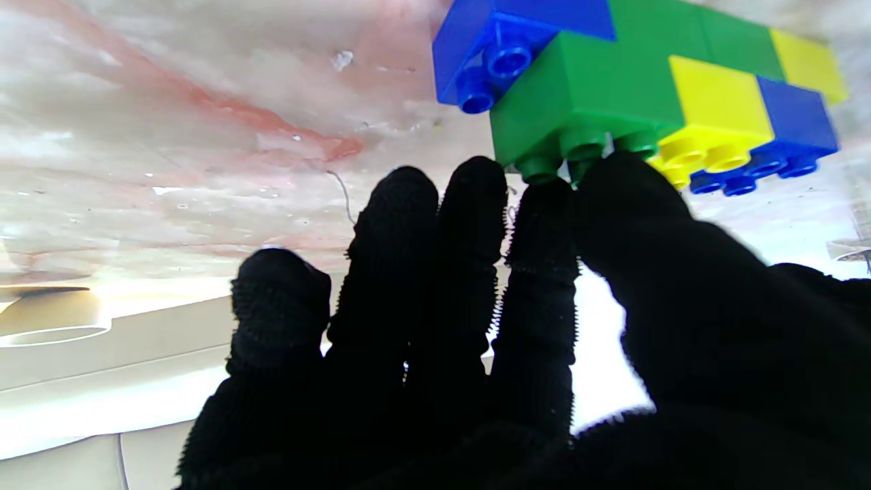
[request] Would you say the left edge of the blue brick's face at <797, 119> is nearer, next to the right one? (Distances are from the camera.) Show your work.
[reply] Normal (right, down, forward): (0.34, -0.21, -0.92)
Result: Yes
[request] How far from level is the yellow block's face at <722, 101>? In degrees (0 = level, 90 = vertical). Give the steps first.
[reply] Normal (right, down, forward): (0.32, -0.23, -0.92)
Up: (0.08, 0.97, -0.22)
Result: 90 degrees
